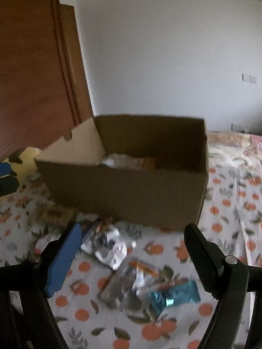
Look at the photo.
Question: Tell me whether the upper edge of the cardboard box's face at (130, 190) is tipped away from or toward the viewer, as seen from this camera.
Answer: toward

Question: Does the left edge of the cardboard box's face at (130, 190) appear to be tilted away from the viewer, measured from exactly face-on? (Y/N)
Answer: Y

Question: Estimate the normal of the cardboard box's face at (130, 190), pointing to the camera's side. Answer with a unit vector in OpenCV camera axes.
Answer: x=-0.32, y=0.61, z=-0.72

